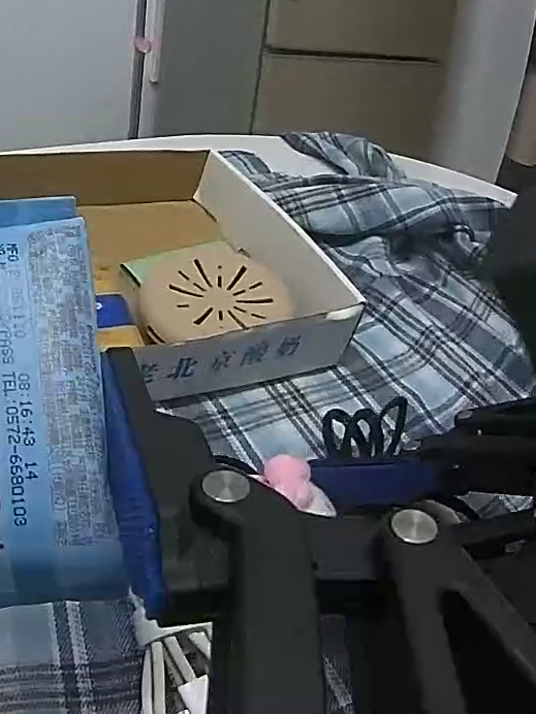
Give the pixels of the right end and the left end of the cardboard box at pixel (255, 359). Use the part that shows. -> (368, 328) and (140, 386)
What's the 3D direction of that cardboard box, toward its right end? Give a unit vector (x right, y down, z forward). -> [0.85, -0.20, 0.50]
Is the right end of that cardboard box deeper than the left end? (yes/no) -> Yes.
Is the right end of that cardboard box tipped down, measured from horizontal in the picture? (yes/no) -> No.
